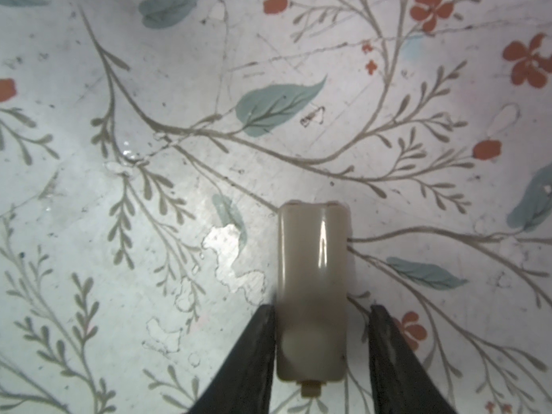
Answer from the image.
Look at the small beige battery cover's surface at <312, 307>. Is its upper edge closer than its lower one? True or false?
true
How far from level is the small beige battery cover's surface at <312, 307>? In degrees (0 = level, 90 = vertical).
5 degrees
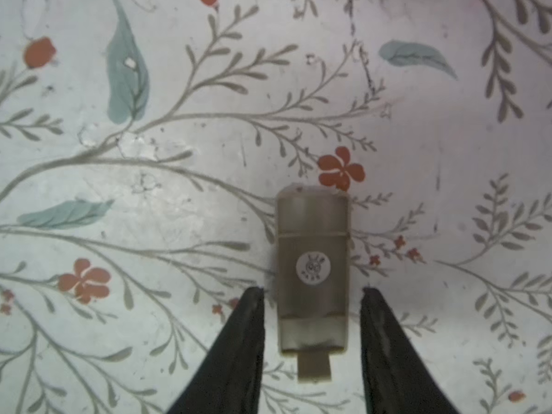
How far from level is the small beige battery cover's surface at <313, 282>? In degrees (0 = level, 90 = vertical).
7 degrees
